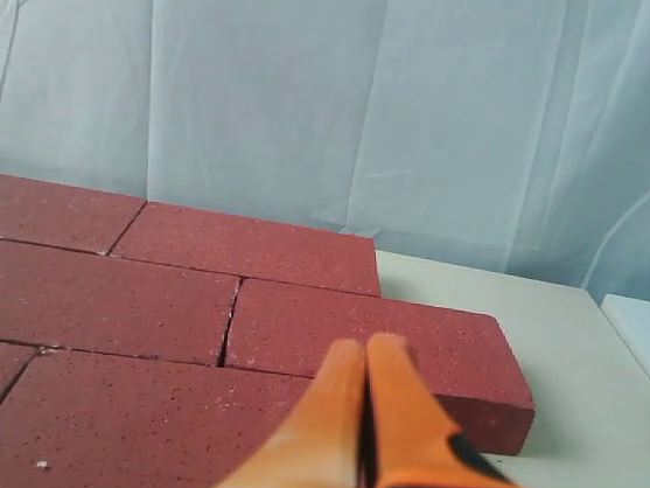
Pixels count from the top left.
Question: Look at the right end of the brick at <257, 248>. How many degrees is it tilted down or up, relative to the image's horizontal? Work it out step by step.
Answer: Ends: right <383, 269>; left <119, 224>
Result: Down by 10 deg

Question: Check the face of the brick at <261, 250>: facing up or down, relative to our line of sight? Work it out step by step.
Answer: Normal (right, down, forward): [0.19, -0.86, -0.47]
Result: Up

